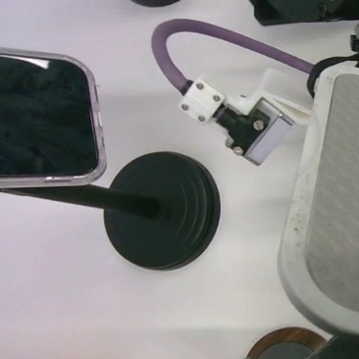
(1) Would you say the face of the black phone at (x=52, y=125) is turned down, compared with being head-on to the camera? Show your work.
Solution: Normal (right, down, forward): [0.12, -0.23, -0.97]
Result: Nope
